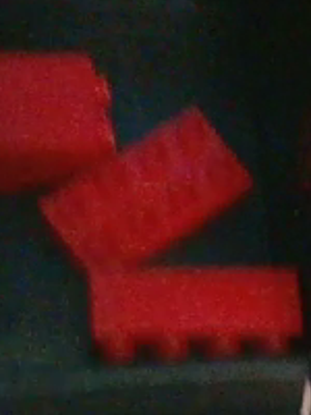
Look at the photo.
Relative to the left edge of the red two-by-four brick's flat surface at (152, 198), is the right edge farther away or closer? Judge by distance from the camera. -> Farther away.
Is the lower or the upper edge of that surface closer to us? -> Lower.
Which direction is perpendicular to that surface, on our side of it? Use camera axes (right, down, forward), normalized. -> x=0.15, y=-0.36, z=-0.92
